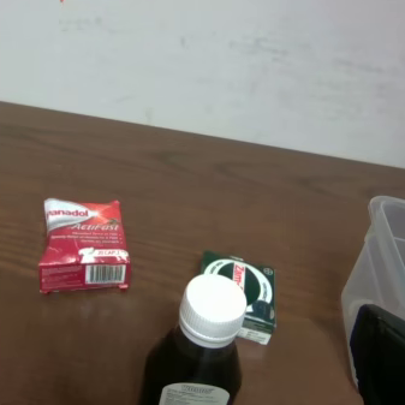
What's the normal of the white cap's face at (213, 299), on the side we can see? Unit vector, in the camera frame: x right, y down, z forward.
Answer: [0.22, -0.79, -0.58]
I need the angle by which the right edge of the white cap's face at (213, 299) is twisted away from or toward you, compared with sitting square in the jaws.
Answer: 8° away
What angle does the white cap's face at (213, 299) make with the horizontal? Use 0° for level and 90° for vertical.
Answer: 3°
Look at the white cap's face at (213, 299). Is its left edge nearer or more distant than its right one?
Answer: nearer
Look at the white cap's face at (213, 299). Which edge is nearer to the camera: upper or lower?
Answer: lower
